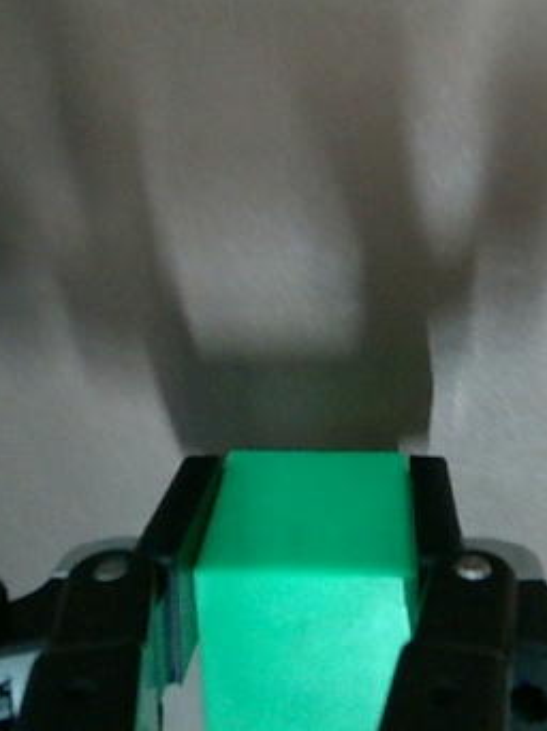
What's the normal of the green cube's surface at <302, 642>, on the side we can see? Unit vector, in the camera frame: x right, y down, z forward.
(-0.14, 0.37, -0.92)
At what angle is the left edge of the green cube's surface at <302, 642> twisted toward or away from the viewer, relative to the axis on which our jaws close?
Away from the viewer by 2°.
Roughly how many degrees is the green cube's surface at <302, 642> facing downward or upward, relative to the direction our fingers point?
Downward by 7°.
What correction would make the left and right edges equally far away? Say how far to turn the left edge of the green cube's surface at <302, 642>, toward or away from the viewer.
Turn it toward the viewer by 7°.
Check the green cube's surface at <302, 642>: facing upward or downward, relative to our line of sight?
Downward.
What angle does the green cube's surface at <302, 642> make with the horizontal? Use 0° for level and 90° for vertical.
15°.
